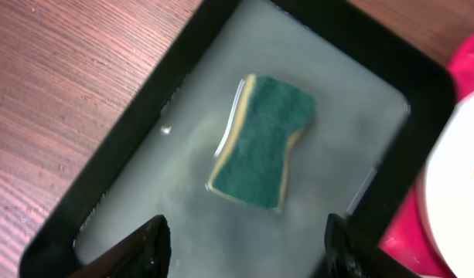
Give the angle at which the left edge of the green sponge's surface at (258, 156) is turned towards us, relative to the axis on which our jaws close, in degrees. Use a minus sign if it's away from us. 3
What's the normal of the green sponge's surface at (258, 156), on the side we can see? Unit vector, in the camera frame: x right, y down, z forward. (0.01, -0.06, -1.00)
